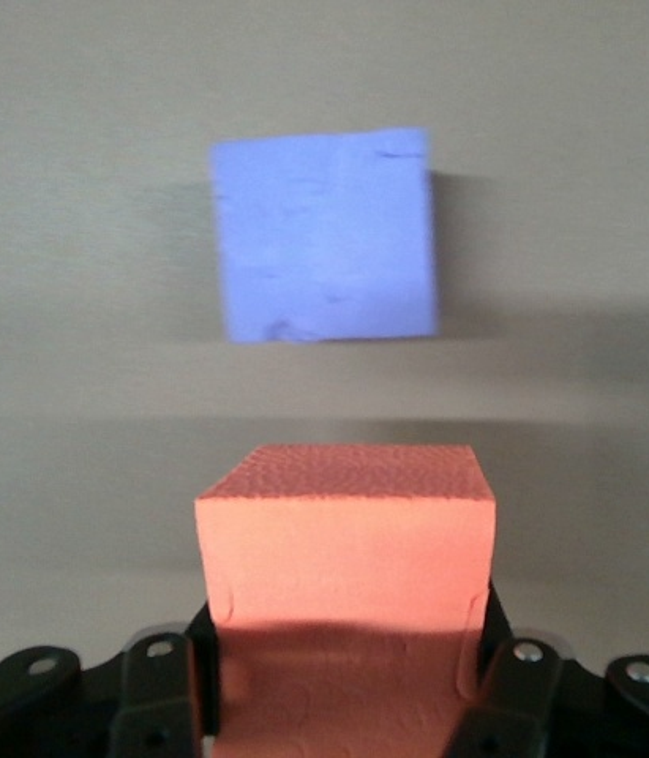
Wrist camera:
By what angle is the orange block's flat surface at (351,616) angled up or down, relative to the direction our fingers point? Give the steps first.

Normal (right, down, forward): x=-0.12, y=0.18, z=-0.98
Fingers: x=0.12, y=-0.08, z=0.99
Result: Down by 6 degrees.

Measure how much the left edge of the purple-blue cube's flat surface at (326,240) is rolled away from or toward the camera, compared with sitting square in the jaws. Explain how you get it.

Normal (right, down, forward): x=-0.10, y=0.15, z=-0.98
Line between the fingertips: x=0.99, y=-0.02, z=-0.12
Result: Toward by 1 degree.

